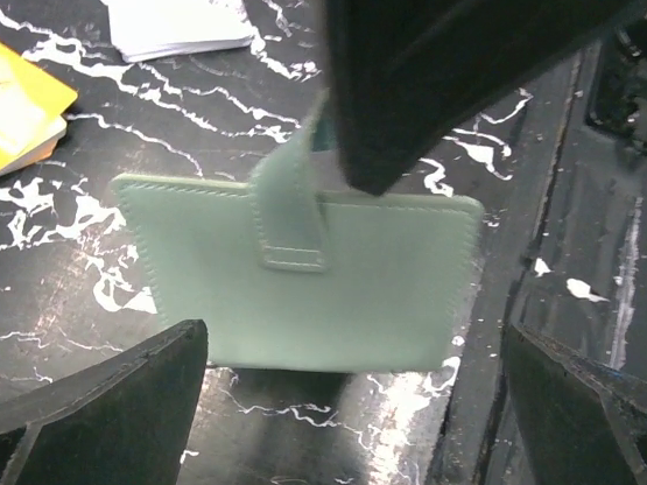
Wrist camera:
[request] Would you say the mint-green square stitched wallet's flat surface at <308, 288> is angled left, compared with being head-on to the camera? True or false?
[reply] True.
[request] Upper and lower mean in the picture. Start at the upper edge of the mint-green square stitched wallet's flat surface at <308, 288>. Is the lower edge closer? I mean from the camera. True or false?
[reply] False.
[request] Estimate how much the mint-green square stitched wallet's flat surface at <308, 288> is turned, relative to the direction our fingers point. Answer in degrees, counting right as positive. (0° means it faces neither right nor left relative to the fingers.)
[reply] -5
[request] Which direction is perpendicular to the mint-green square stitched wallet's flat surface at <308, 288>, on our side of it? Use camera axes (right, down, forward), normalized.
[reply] (-0.14, 0.62, -0.78)
